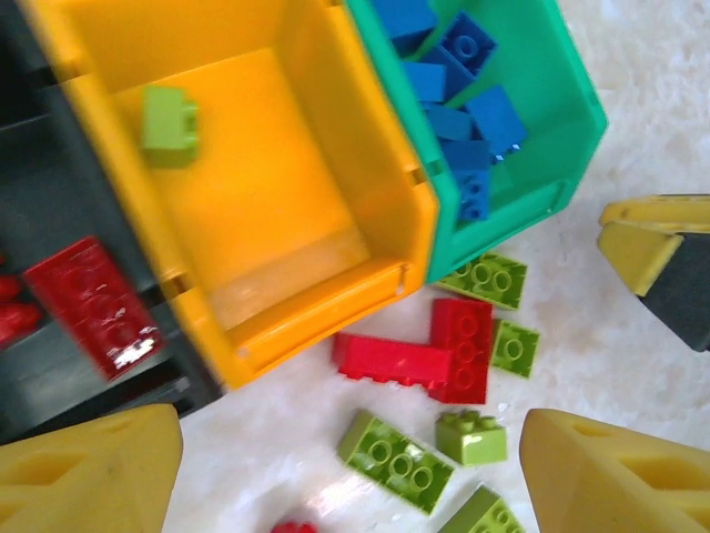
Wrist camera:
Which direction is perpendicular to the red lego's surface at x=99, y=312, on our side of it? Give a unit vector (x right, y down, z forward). x=0.25, y=0.00, z=-0.97
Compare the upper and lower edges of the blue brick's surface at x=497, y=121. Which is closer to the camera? The lower edge
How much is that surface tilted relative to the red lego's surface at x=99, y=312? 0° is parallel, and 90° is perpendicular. 5 deg
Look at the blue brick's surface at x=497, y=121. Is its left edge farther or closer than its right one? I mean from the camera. Closer
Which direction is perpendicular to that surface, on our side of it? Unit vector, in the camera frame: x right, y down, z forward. x=0.30, y=-0.07, z=-0.95
